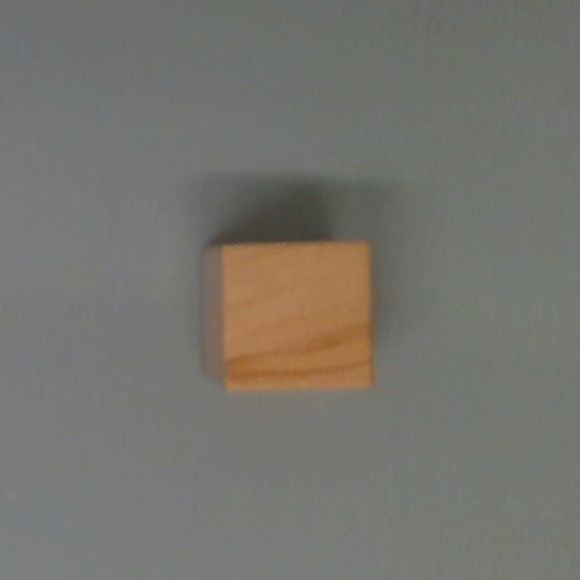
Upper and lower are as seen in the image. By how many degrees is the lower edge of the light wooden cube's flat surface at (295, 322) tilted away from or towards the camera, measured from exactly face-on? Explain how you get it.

Normal (right, down, forward): [0.22, 0.03, -0.98]
Result: away by 3 degrees

